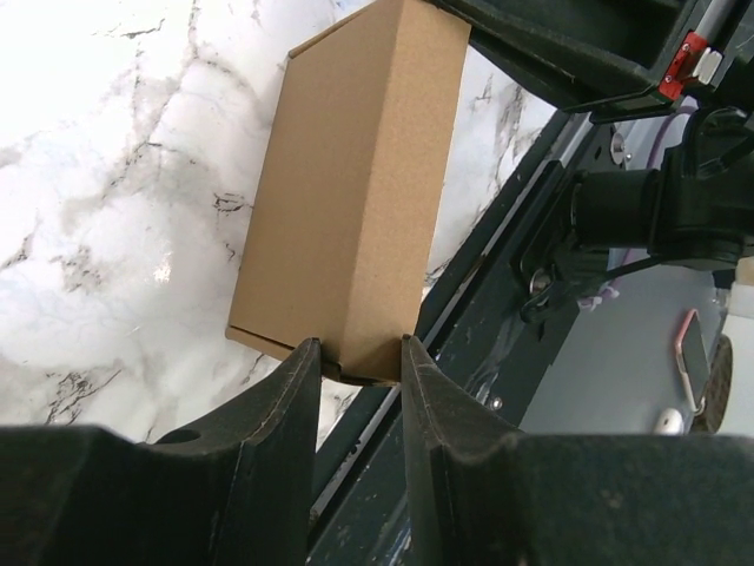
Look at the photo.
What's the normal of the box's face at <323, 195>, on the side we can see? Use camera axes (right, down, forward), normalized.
(-0.76, -0.17, -0.63)
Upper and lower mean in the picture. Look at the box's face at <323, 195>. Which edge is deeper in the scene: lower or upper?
the upper edge
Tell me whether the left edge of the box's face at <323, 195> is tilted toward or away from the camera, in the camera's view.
away from the camera
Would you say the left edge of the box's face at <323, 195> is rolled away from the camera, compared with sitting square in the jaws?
yes
